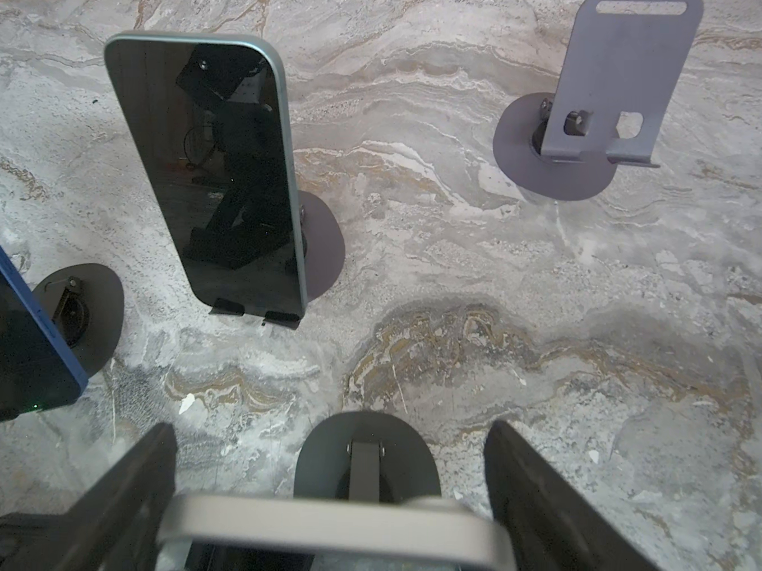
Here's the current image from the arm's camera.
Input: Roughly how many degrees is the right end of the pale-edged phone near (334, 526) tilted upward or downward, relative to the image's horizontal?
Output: 4 deg downward
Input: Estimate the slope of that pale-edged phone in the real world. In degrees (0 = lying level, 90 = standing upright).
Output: 2 deg
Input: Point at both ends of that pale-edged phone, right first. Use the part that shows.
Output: (511, 539) and (162, 514)
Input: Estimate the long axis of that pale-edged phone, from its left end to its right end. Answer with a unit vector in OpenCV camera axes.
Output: x=1.00, y=0.00, z=0.03
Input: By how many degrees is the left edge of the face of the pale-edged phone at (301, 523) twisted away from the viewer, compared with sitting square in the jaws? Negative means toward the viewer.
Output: 6
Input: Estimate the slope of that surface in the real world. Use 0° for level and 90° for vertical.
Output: 10 deg
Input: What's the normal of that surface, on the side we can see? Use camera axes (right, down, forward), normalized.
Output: x=0.01, y=-0.42, z=-0.91
